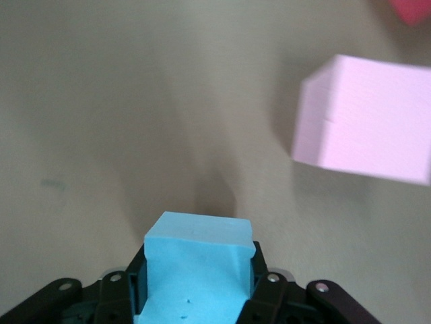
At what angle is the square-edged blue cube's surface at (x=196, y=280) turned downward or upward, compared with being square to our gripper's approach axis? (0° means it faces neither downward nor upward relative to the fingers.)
0 degrees
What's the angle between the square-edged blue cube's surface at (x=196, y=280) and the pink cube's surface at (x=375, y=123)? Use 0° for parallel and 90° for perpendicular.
3 degrees
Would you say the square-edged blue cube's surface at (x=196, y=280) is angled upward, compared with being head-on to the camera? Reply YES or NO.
NO
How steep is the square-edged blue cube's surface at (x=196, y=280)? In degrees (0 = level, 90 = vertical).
1 degree
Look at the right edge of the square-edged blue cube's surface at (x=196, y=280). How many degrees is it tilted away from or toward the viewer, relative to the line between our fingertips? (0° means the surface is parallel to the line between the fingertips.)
1 degree toward the viewer
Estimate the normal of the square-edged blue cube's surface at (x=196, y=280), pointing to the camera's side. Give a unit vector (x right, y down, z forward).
[-0.03, 0.08, -1.00]
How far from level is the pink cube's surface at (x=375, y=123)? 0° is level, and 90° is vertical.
3 degrees
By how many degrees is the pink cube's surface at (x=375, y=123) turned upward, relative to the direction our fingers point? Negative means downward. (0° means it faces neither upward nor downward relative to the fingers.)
-3
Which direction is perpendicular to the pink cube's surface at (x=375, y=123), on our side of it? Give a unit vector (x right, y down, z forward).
[-0.04, 0.14, -0.99]
